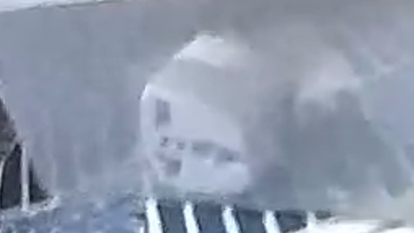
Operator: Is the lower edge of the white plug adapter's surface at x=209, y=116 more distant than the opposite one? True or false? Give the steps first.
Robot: Normal (right, down, forward): (-0.52, 0.57, -0.64)
Result: true
